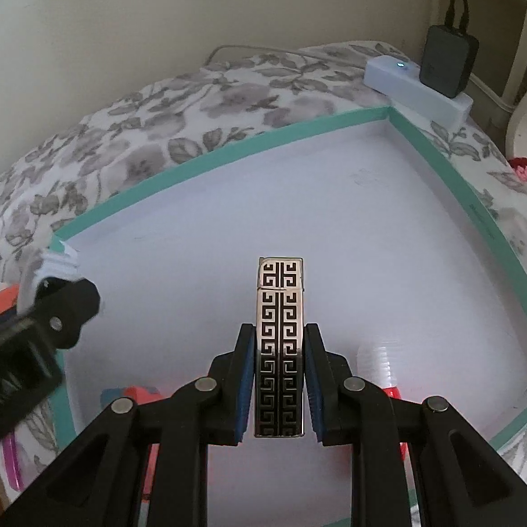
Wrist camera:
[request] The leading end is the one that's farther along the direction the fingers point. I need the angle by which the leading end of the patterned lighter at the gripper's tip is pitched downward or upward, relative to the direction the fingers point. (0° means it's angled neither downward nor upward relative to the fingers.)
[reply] upward by 53°
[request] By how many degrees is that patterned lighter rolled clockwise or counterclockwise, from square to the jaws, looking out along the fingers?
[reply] counterclockwise by 1°
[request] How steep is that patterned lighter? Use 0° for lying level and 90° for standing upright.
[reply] 4°
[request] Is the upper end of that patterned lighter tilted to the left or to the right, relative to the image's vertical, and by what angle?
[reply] to the left by 1°
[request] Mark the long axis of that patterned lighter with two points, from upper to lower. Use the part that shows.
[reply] (278, 257) and (281, 438)
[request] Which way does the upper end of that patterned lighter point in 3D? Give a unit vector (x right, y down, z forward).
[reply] [0.01, -0.93, 0.37]
